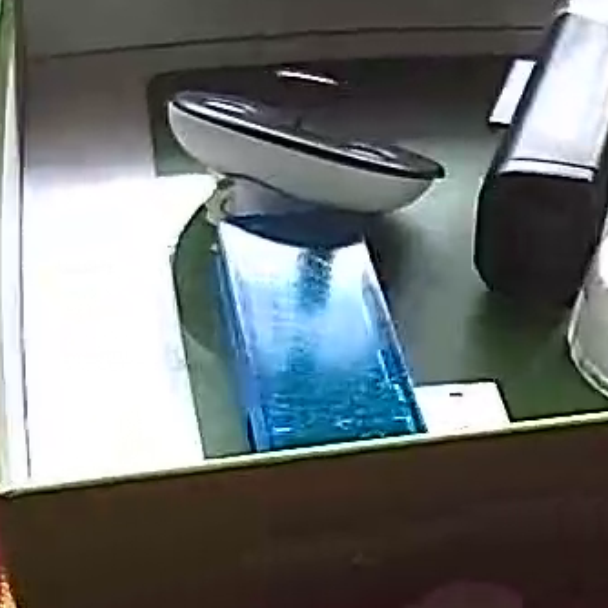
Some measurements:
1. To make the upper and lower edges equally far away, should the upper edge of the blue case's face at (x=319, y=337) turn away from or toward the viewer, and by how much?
turn it 44 degrees toward the viewer
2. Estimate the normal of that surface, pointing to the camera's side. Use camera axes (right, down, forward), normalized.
x=0.02, y=-0.72, z=-0.69
